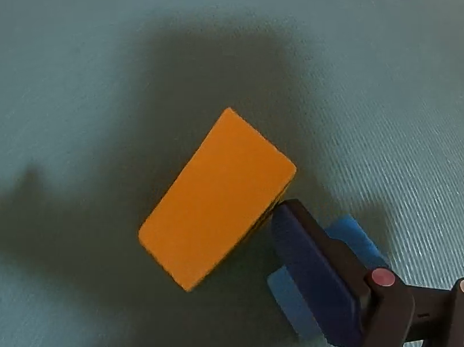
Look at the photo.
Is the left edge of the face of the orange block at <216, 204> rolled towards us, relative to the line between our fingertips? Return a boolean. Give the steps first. Normal (right, down, forward): x=-0.49, y=-0.04, z=-0.87
Line between the fingertips: x=0.96, y=-0.03, z=0.30
Result: False
